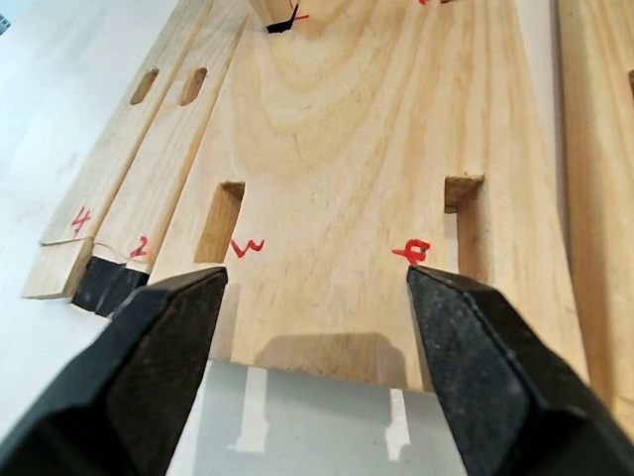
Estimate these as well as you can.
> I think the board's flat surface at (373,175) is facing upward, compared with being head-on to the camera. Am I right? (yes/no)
Yes.
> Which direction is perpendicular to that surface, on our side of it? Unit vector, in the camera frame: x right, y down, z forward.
(-0.23, -0.42, -0.88)
